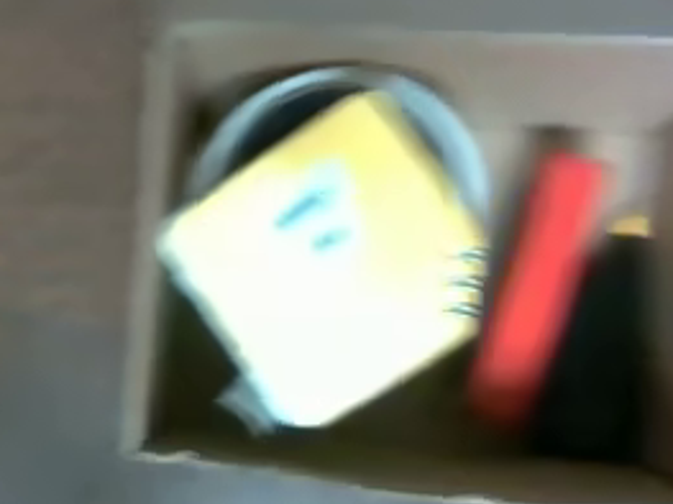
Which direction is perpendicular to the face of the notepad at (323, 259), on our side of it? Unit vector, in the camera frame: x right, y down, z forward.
x=0.10, y=-0.12, z=-0.99

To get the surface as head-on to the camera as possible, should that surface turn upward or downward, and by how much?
turn it 6 degrees downward

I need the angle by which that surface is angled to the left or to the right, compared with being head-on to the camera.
5 degrees to the right

